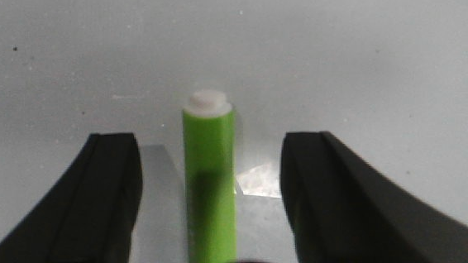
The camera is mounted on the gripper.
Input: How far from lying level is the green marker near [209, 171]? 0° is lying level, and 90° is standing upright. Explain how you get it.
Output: Ends: upper [208, 90]; lower [210, 262]
Axis, lower to upper (right, down, forward): (0.00, -0.95, -0.32)
Up: (0.08, 0.32, -0.94)
Result: 0 degrees.
